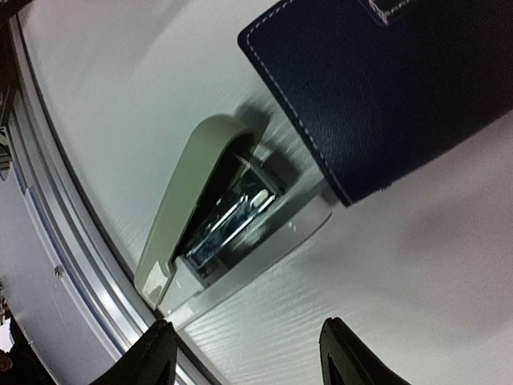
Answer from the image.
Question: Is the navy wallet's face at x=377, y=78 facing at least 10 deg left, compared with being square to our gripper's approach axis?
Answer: Yep.

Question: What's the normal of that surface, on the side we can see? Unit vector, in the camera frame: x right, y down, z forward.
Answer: (-0.35, 0.26, -0.90)

